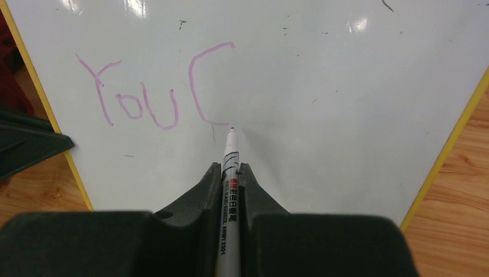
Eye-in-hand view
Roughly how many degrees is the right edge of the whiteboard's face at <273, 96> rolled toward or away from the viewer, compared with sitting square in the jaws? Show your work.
Normal (right, down, forward): (-0.11, 0.50, -0.86)
Line between the fingertips: (1.00, 0.00, 0.01)
Result: 7° toward the viewer
